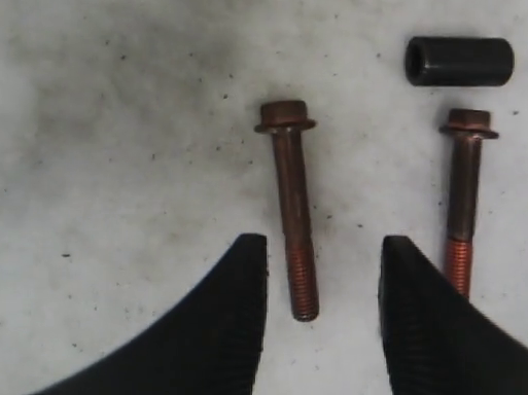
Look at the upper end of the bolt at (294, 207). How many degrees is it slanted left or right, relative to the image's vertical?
6 degrees left
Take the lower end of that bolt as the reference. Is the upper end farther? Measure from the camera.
nope
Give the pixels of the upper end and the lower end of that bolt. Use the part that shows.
(284, 101) and (306, 321)
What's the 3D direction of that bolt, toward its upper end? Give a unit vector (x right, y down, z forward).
(-0.11, -0.96, -0.24)
